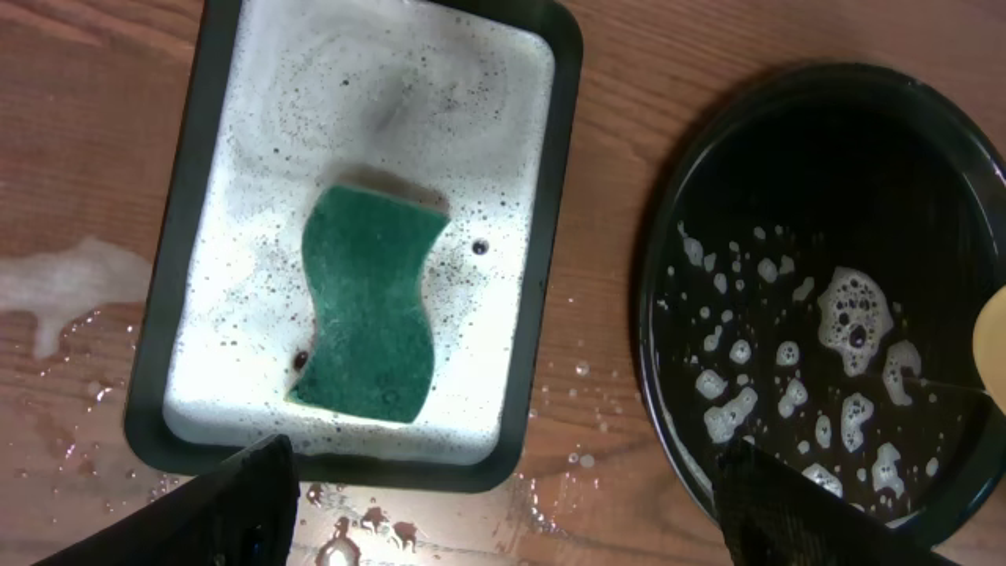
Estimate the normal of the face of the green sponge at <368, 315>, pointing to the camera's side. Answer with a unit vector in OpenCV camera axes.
x=0.21, y=-0.03, z=-0.98
